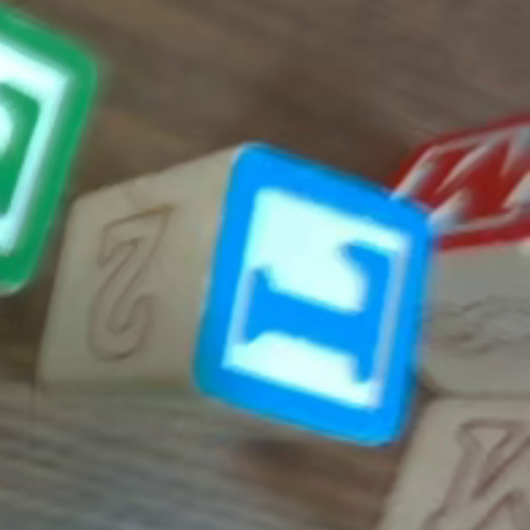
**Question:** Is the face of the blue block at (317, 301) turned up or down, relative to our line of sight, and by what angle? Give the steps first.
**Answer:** Normal (right, down, forward): x=0.69, y=-0.12, z=-0.72
Result: Up by 7°.

